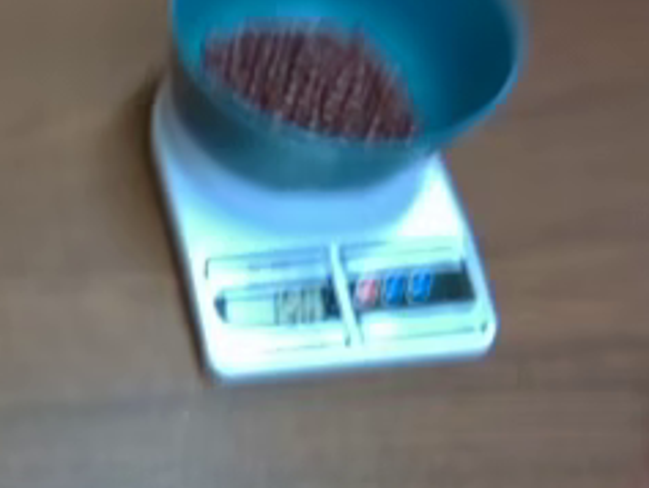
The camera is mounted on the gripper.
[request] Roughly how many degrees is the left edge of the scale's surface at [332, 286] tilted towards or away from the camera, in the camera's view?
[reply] 25 deg towards the camera.
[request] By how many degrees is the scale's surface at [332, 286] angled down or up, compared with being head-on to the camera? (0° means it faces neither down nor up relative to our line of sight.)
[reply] 28 deg up.
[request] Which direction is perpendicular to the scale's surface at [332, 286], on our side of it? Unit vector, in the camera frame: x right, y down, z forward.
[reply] (0.37, -0.47, -0.80)
